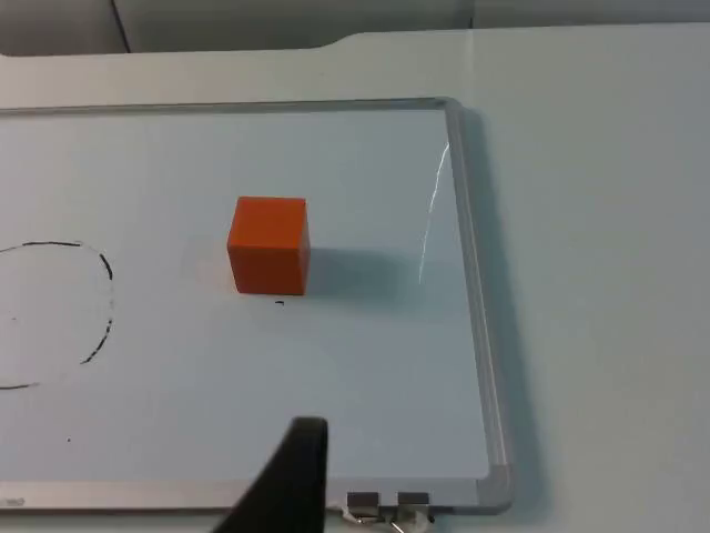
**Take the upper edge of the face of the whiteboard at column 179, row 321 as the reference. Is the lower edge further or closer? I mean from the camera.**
Closer

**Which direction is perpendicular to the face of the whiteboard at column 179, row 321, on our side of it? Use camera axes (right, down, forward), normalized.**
x=-0.03, y=-0.67, z=-0.74

